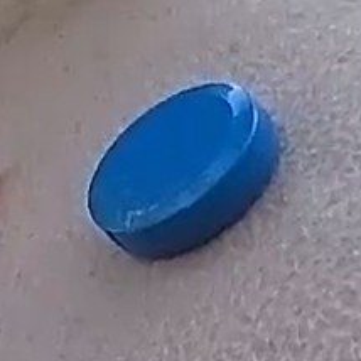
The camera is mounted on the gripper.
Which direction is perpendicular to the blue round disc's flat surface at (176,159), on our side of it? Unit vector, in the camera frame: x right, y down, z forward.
(-0.55, -0.61, -0.57)
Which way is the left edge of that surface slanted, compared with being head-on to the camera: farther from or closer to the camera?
Farther.
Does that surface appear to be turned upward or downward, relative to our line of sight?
Up.
